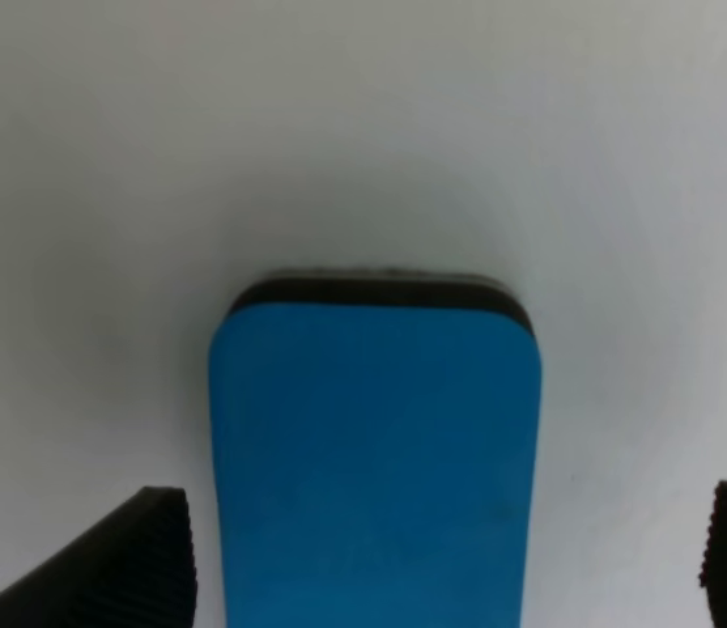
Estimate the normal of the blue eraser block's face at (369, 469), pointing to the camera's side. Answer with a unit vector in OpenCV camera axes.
(-0.06, 0.37, -0.93)
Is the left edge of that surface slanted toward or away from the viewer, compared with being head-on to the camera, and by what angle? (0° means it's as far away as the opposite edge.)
Away by 4 degrees
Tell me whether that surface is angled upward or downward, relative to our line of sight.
Down
